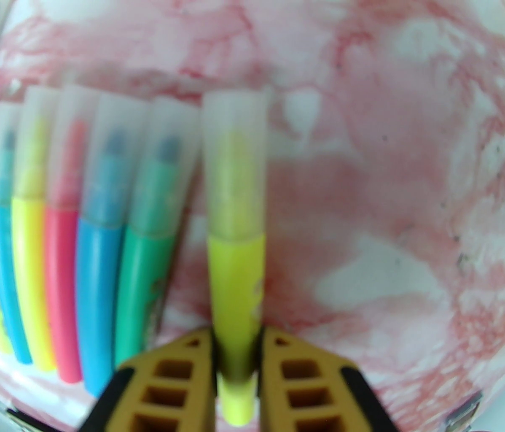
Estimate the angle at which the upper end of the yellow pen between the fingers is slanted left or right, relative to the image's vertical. 0 degrees
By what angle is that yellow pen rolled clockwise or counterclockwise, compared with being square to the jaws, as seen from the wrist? Clockwise by 1 degree
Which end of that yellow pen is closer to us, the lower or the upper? The upper end
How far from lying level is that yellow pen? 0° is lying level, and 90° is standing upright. 1 degree
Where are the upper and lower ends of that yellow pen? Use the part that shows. (235, 90) and (236, 425)
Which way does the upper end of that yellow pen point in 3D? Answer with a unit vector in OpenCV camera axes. [0.01, -0.96, -0.29]
